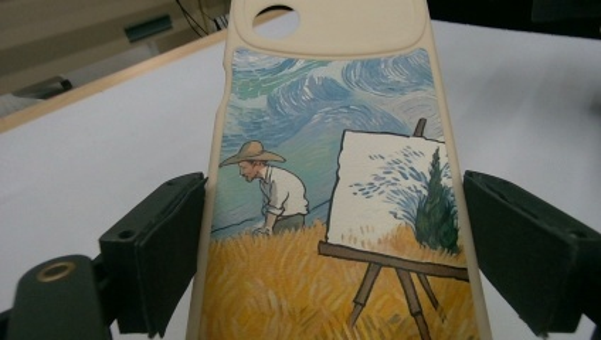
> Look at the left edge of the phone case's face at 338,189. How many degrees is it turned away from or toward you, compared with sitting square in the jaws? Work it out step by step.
Normal (right, down, forward): [-0.03, -0.36, -0.93]
Line between the fingertips: [1.00, 0.00, 0.00]
Result: Away by 2°
